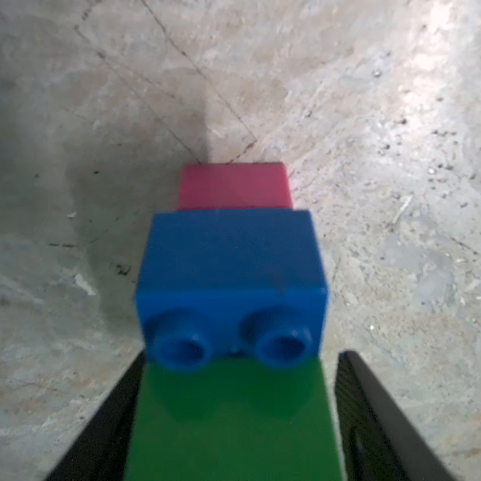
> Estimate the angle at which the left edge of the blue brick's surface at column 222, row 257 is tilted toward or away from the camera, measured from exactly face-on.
Away by 3°.
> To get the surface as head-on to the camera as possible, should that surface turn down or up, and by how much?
Turn it down by 44°.
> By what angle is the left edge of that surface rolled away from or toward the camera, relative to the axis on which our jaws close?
Toward by 1°.
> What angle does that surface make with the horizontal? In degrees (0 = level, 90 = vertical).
88°.
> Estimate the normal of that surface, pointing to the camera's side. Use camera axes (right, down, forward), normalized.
x=-0.01, y=-0.72, z=-0.69
